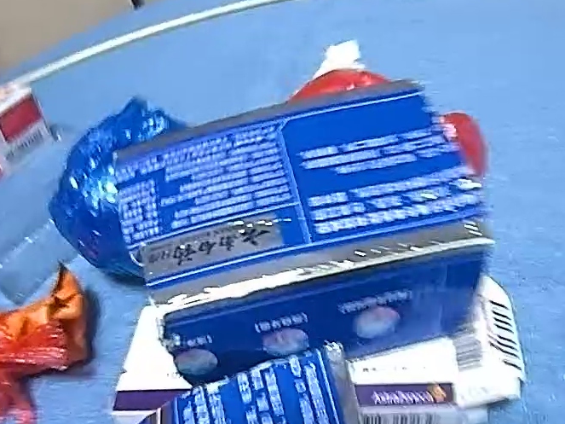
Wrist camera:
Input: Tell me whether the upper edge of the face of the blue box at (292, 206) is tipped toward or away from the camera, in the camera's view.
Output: away
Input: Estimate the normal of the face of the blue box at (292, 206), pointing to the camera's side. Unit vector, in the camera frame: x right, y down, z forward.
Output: (-0.10, -0.55, -0.83)
